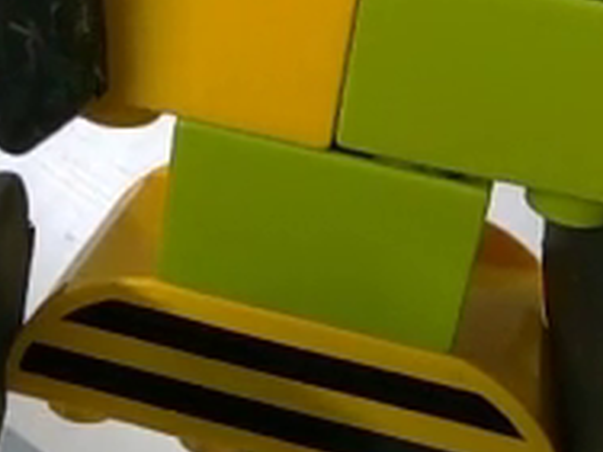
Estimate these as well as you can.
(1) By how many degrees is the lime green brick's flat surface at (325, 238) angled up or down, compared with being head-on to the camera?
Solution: down by 26°
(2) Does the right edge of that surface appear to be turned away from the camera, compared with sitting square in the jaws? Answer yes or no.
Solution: no
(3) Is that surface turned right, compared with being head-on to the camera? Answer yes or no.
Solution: no
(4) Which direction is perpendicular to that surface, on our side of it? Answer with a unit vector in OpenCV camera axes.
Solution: (-0.21, 0.43, -0.88)
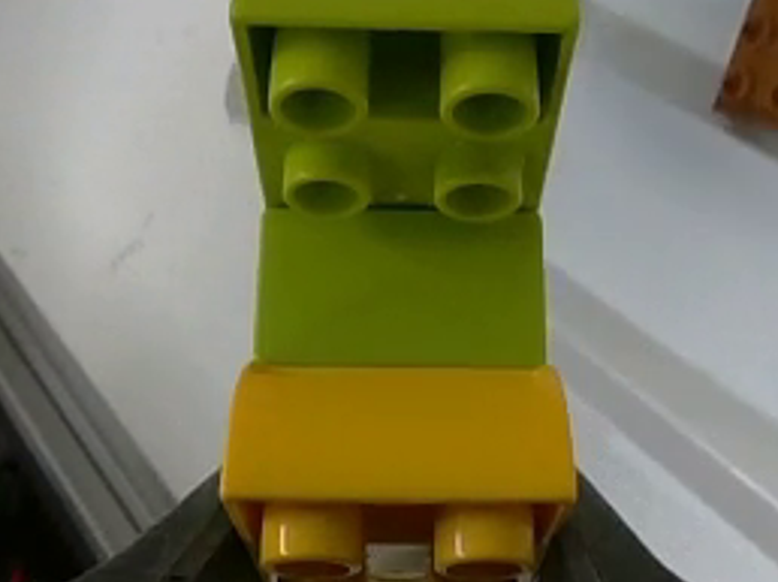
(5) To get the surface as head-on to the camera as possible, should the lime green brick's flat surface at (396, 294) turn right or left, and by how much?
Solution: turn it right by 2°
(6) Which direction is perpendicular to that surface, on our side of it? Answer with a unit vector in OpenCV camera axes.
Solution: (-0.04, -0.37, -0.93)
